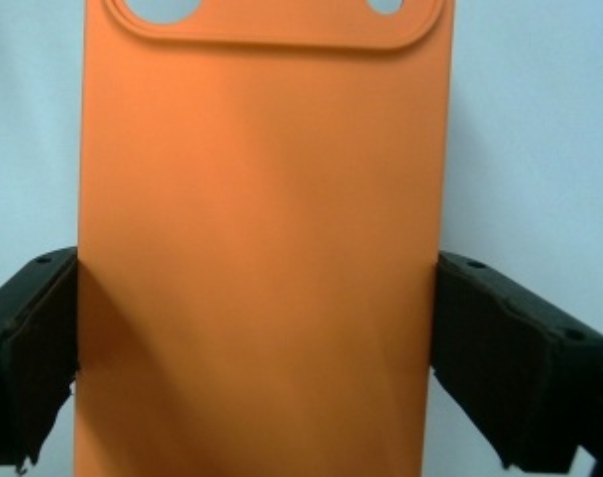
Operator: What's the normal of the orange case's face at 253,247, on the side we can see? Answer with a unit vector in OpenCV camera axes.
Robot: x=0.22, y=0.05, z=-0.97
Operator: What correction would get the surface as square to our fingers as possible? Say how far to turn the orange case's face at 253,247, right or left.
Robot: 0°
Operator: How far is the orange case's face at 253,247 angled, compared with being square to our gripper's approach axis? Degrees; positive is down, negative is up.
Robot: -15
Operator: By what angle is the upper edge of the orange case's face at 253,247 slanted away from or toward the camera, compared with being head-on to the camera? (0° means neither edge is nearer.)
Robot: 4° toward
